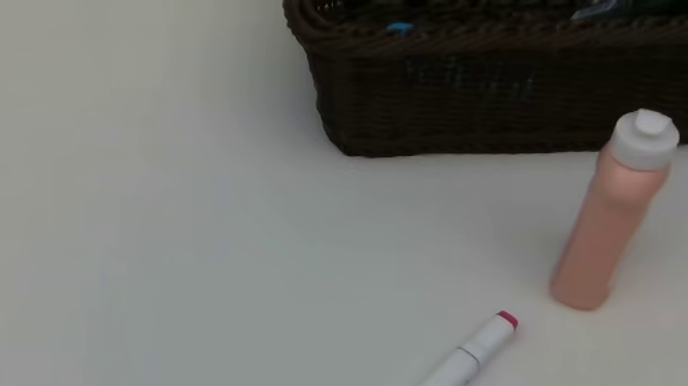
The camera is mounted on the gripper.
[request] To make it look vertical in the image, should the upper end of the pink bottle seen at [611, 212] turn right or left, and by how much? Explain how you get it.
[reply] Ends: upper [659, 112]; lower [567, 305]
Result: turn it 25 degrees left
